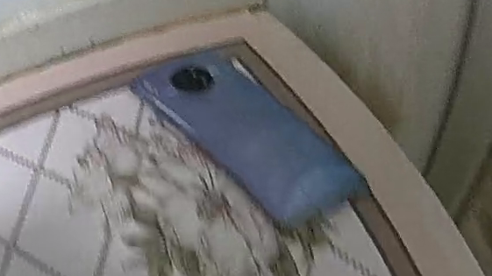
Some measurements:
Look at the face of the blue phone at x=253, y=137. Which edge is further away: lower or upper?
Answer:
the upper edge
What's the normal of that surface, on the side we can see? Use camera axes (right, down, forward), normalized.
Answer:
[0.04, -0.68, -0.73]
